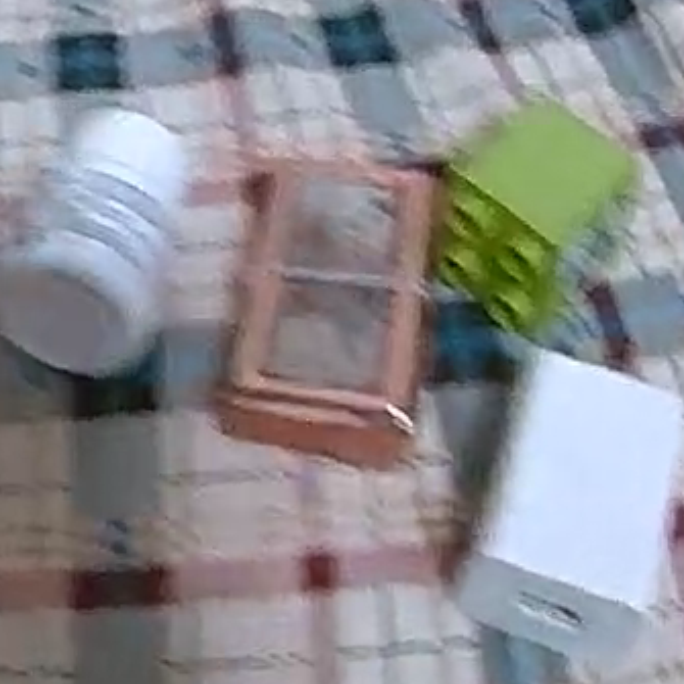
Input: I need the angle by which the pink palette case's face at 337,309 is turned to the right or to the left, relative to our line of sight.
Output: Right by 3 deg
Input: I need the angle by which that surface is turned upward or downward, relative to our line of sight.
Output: Up by 40 deg
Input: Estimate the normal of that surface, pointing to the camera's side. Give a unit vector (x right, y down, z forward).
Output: [0.04, -0.62, -0.78]
